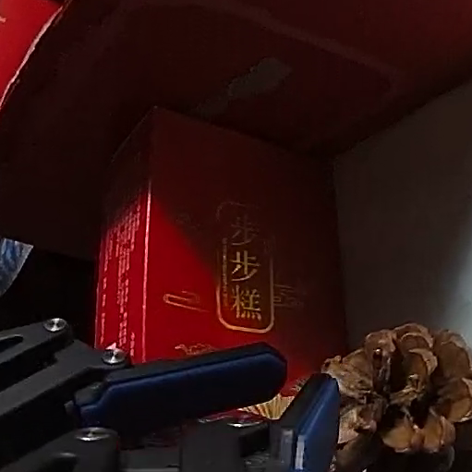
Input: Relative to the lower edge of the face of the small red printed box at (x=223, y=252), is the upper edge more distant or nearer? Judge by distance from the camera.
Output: more distant
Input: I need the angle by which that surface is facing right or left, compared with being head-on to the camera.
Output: 31 deg right
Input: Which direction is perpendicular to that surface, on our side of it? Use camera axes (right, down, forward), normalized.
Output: x=0.50, y=-0.40, z=-0.77
